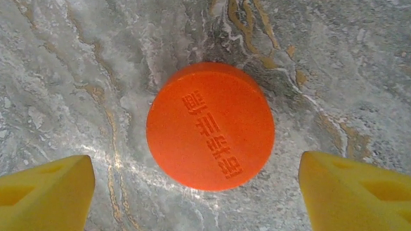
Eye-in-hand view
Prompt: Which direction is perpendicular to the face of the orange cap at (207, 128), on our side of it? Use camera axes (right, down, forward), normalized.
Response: x=-0.05, y=0.33, z=-0.94

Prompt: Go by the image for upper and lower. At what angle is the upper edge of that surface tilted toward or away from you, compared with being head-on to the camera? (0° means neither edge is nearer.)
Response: 22° toward me

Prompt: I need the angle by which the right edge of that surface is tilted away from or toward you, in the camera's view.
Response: 3° toward me

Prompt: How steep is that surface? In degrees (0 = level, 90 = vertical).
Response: 3°

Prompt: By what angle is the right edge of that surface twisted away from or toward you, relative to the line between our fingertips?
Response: 5° toward me

